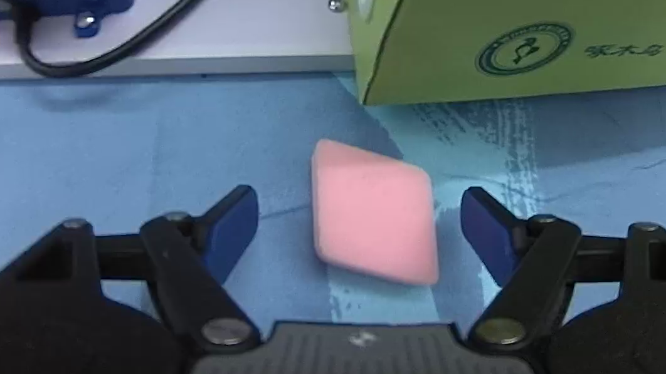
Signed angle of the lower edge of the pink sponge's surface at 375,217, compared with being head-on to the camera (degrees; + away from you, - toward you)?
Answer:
-6
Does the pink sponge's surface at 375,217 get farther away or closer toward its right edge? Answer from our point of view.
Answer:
farther away
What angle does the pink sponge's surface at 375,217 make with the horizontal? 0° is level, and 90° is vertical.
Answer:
2°
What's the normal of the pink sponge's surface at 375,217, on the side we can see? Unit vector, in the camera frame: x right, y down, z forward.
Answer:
(0.08, -0.17, -0.98)
